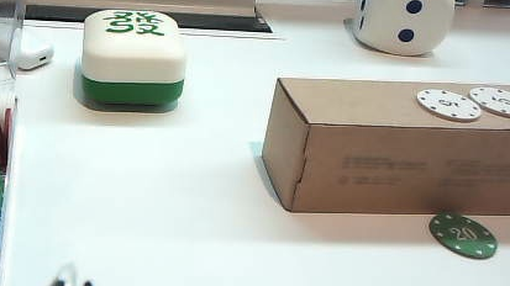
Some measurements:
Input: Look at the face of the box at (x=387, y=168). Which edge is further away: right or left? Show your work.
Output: Normal (right, down, forward): [0.25, 0.52, -0.82]
Result: Right
